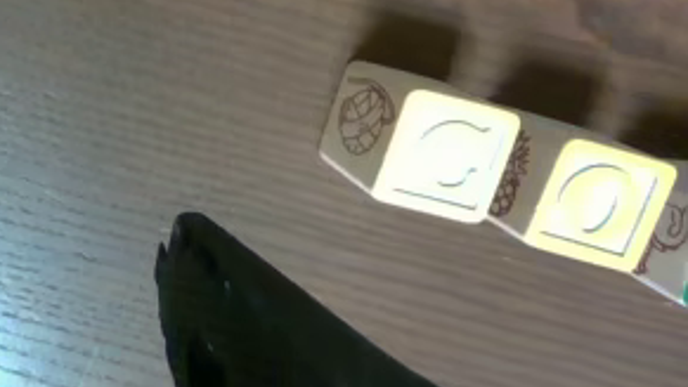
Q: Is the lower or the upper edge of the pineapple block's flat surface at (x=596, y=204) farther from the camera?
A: lower
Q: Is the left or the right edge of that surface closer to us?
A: left
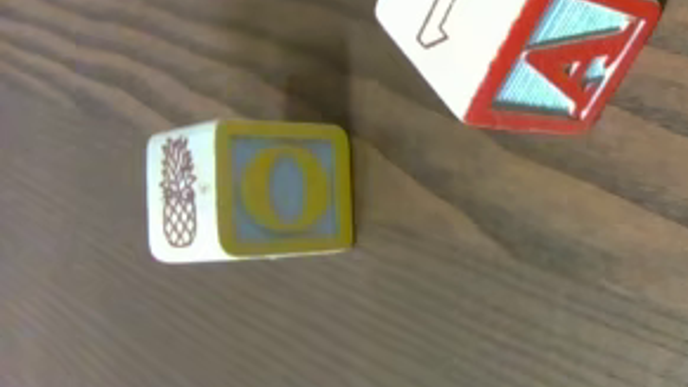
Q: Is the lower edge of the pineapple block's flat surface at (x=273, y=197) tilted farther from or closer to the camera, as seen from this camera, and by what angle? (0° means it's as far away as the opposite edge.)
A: 4° closer
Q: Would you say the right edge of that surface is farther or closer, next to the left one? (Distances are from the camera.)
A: farther
